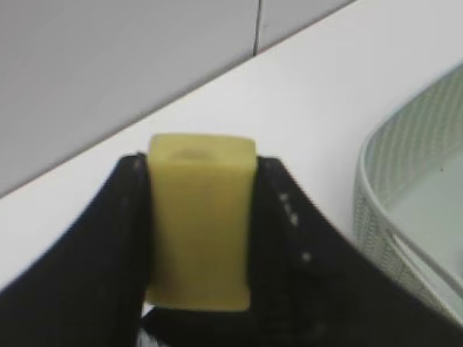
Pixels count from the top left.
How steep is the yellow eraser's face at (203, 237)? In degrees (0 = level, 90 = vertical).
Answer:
58°
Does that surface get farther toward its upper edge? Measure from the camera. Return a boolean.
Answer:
False
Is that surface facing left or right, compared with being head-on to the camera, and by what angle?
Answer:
3° left
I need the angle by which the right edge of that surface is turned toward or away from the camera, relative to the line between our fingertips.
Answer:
4° toward
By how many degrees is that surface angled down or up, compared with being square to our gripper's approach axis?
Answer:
7° up
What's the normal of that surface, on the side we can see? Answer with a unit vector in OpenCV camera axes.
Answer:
[0.00, 0.45, -0.89]
